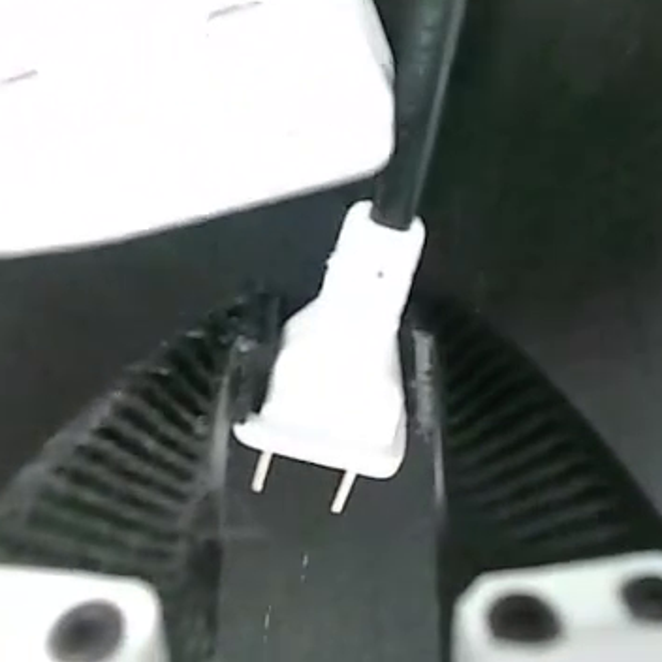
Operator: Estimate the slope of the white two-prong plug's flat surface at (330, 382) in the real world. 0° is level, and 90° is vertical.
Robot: 37 degrees
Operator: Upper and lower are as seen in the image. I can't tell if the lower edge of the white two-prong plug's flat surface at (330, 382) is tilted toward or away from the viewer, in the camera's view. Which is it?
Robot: Away
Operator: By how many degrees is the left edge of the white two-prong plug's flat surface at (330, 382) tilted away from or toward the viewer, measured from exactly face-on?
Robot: Away by 2 degrees
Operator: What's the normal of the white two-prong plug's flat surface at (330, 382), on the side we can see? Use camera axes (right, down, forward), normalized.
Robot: [-0.04, 0.14, -0.99]
